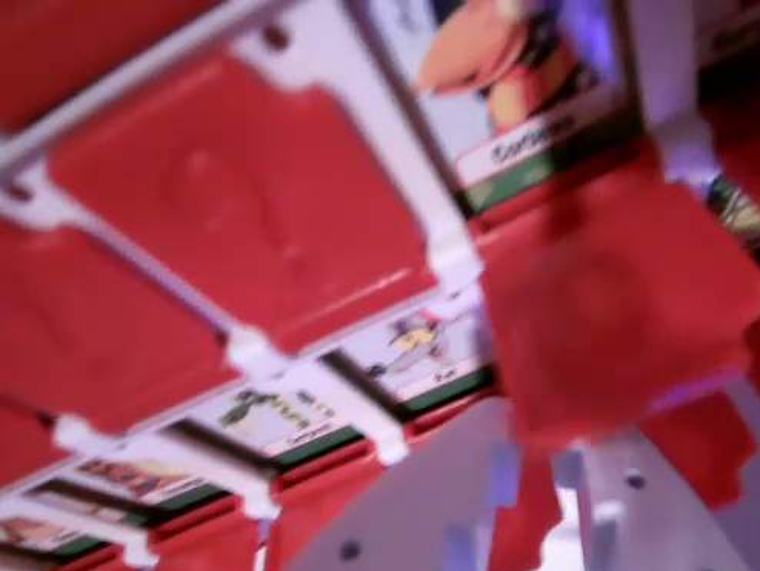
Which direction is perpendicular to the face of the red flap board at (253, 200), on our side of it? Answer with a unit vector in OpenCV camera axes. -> x=0.11, y=0.67, z=-0.73
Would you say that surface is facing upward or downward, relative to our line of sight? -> Down
